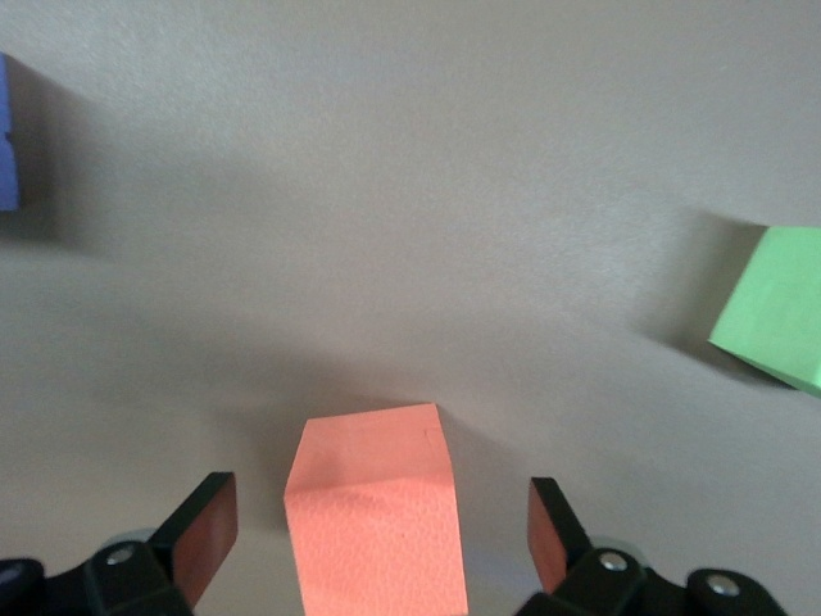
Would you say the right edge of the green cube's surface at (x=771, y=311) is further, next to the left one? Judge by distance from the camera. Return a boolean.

false

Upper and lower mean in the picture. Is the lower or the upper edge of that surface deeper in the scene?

the upper edge

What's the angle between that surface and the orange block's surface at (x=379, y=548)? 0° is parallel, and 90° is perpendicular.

88°

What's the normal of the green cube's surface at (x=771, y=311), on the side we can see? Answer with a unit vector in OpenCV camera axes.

(-0.92, -0.37, -0.14)

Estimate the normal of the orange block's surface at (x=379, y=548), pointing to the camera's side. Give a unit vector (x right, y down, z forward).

(0.03, 0.20, -0.98)

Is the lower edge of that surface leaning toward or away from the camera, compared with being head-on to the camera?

away from the camera

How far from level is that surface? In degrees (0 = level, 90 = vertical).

2°

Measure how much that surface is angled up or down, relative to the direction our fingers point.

7° down

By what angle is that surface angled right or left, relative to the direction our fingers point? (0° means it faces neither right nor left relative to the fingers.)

2° right

